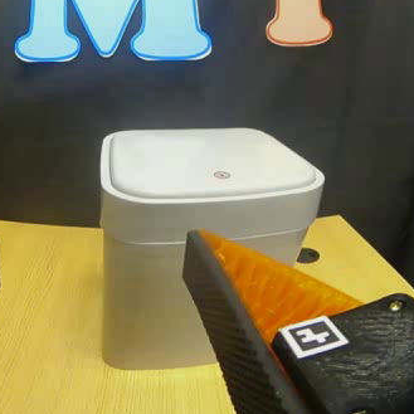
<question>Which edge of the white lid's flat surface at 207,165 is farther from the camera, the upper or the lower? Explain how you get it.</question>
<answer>Normal (right, down, forward): [0.08, -0.87, -0.48]
Result: Upper</answer>
